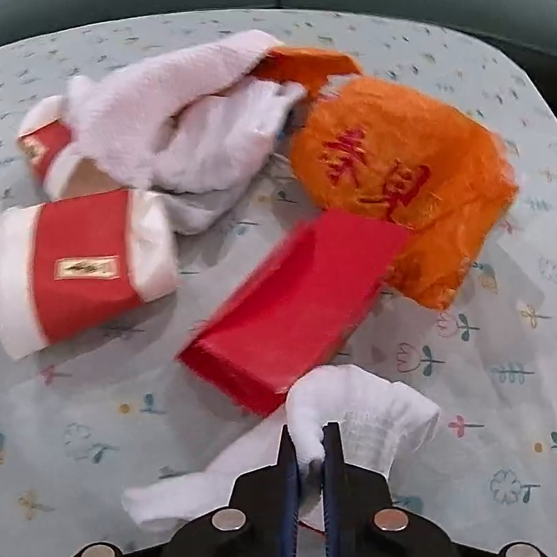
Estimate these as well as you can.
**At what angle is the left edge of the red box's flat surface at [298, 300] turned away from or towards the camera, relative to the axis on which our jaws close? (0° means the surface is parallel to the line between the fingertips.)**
away by 9°

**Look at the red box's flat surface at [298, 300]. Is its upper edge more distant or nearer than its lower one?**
more distant

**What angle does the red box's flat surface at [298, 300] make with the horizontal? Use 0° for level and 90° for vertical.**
14°

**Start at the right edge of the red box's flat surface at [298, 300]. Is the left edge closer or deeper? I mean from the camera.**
deeper

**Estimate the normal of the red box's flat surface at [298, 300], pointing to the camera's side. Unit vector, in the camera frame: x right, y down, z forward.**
[-0.20, -0.63, -0.75]

